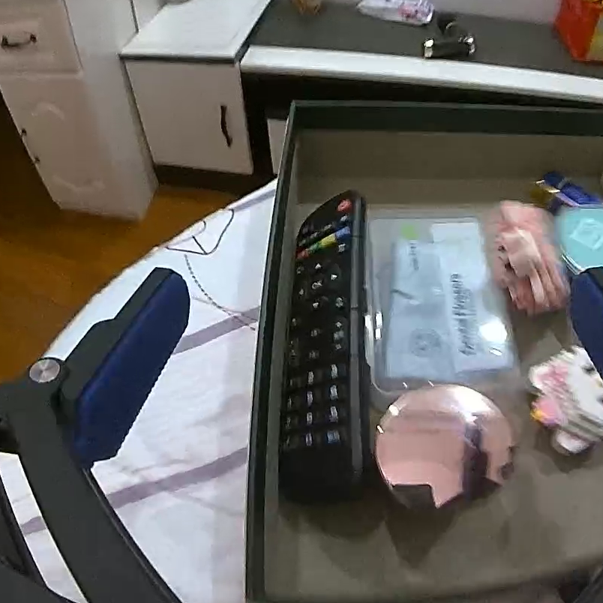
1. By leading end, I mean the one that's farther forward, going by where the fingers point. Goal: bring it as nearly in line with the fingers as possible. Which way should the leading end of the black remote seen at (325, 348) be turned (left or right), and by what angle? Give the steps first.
Ends: upper (332, 189); lower (323, 503)
Axis, lower to upper (right, down, forward): [0.07, -0.85, 0.52]
Fingers: [0.13, -0.58, 0.80]
Result: turn it right by 2 degrees
